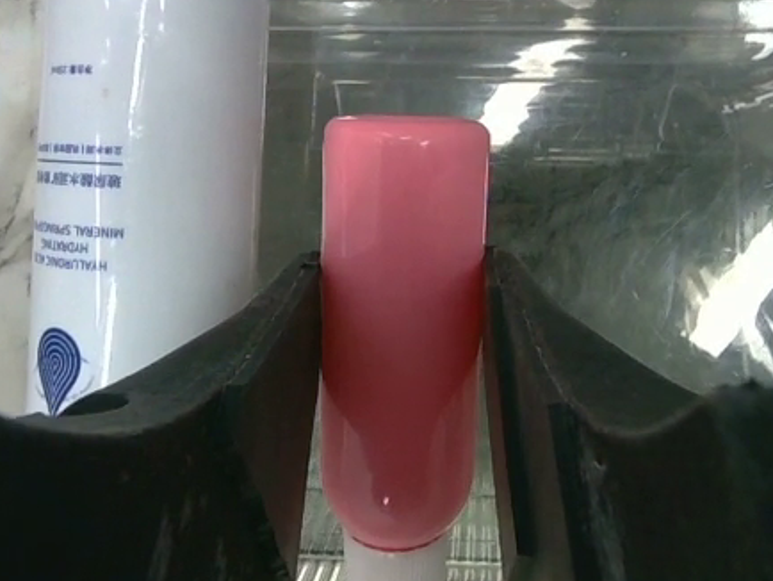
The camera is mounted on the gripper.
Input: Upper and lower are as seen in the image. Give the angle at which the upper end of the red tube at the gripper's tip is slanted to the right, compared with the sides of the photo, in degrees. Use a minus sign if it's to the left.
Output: 2
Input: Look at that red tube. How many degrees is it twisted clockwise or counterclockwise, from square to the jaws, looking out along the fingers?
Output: CW by 4°
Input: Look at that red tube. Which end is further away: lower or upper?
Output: Lower
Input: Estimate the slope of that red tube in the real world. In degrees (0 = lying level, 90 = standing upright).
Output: 9°
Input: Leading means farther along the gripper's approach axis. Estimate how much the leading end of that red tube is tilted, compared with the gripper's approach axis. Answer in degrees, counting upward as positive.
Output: 49
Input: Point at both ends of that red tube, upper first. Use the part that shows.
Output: <406, 116> and <392, 551>
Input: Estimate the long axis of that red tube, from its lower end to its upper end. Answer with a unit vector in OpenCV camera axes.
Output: [0.02, -0.95, -0.30]
